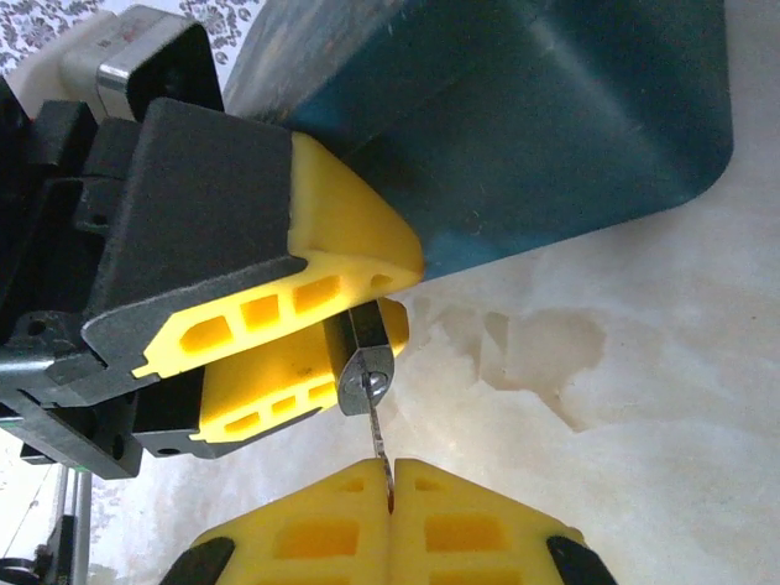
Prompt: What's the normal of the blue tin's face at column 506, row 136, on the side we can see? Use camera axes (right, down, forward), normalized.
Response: x=-0.18, y=0.92, z=-0.35

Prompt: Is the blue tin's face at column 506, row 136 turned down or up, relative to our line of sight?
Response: Down.

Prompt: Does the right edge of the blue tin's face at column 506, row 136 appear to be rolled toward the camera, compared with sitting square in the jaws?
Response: Yes.

